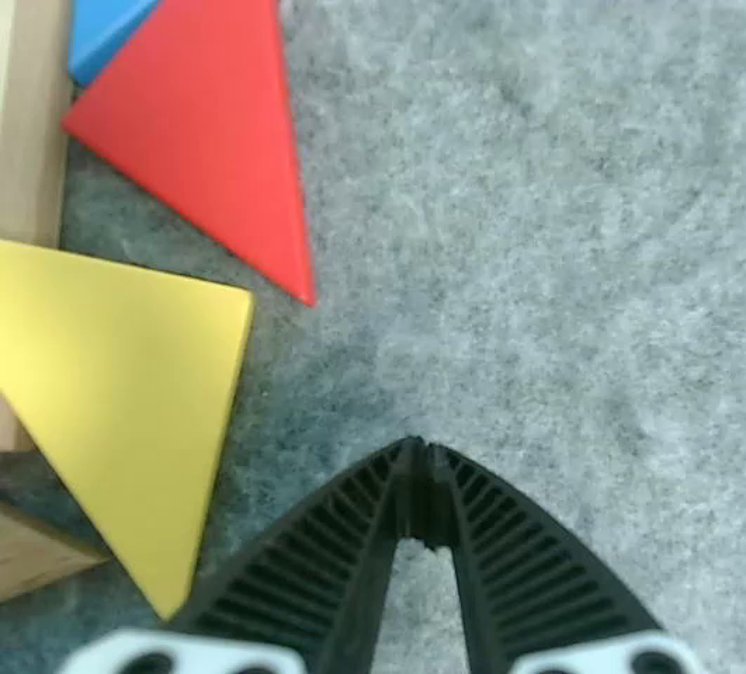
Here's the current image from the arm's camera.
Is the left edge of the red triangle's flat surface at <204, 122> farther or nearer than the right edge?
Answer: Farther
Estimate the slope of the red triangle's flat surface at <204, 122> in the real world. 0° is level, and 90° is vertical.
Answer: 4 degrees
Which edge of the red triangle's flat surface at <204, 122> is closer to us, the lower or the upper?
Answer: The lower edge
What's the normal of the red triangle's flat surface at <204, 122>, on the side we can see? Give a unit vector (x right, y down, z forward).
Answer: (-0.18, -0.10, -0.98)
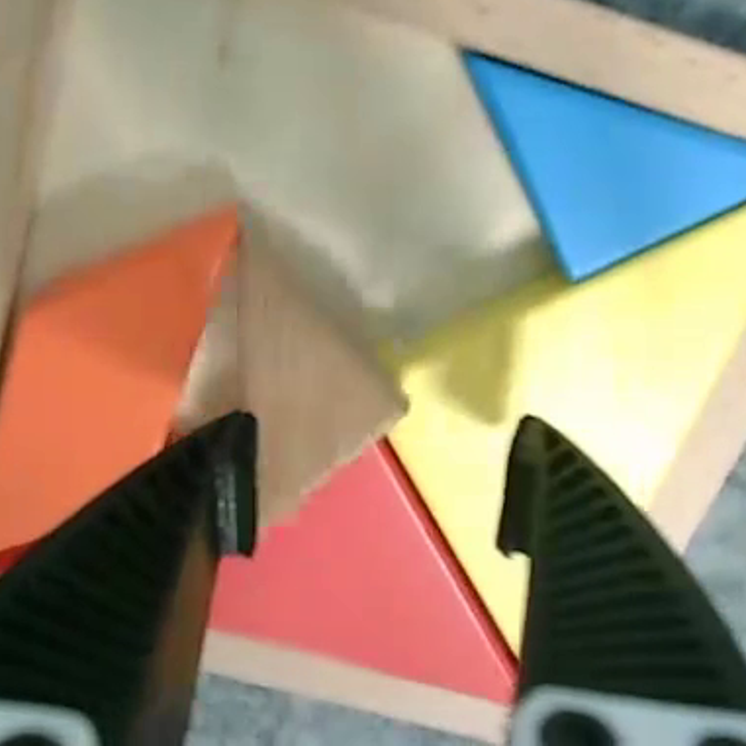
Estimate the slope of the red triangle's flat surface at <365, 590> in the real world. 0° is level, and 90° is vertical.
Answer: 2 degrees
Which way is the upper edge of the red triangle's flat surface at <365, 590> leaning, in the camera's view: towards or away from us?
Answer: Towards us
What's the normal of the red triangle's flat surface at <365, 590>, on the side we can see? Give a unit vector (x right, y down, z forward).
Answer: (0.00, 0.48, -0.87)
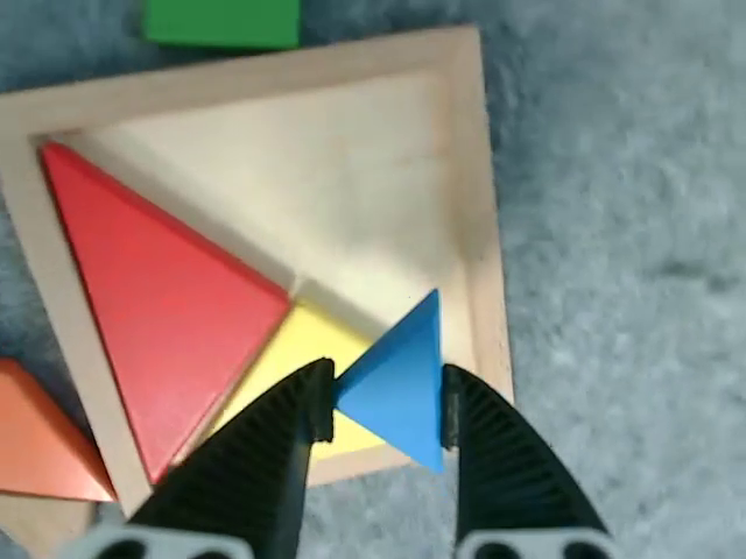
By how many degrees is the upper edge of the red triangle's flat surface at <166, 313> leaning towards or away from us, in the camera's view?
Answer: 19 degrees towards us
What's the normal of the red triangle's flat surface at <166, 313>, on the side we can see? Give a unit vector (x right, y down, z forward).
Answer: (0.15, 0.26, -0.96)
